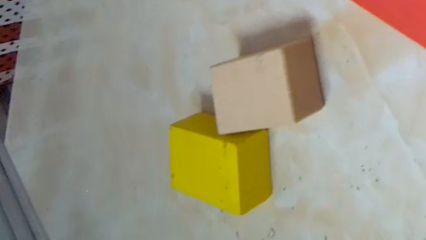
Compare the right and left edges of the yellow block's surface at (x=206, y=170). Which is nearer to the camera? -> Right.
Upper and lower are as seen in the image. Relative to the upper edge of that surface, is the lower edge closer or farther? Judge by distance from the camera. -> Farther.
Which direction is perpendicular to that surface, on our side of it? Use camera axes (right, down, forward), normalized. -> (-0.86, 0.29, -0.43)
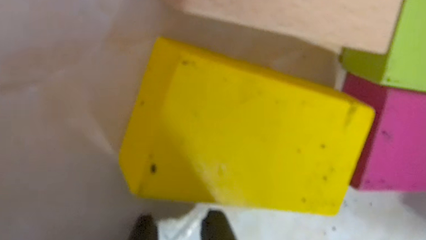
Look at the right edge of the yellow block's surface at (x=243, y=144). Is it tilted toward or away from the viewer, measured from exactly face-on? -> Away.
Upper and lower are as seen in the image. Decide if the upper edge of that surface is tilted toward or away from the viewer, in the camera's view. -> Toward.
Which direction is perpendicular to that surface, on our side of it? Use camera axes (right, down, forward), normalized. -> (0.45, 0.39, -0.80)
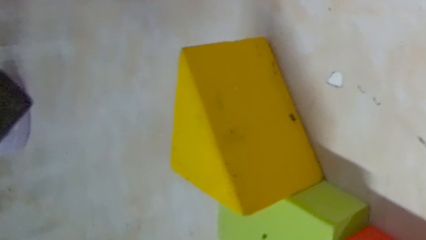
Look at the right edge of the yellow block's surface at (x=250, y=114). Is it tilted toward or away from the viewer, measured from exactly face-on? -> Away.
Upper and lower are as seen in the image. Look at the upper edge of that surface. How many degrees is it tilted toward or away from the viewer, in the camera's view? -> Away by 25°.
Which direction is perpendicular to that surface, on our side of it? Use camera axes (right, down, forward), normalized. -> (0.30, -0.39, -0.87)
